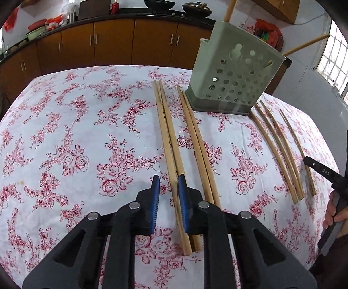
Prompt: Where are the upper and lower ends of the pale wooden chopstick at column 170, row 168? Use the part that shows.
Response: column 155, row 80 and column 187, row 255

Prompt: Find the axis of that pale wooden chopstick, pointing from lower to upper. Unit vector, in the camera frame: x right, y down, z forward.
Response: (-0.18, -0.81, 0.56)

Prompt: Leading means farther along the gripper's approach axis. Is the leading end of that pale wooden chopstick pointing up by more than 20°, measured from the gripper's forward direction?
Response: yes

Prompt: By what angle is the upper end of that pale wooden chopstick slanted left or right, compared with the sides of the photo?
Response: 10° left

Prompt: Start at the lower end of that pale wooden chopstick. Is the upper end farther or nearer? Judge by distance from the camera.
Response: farther

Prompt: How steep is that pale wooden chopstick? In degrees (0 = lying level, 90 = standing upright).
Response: 0°

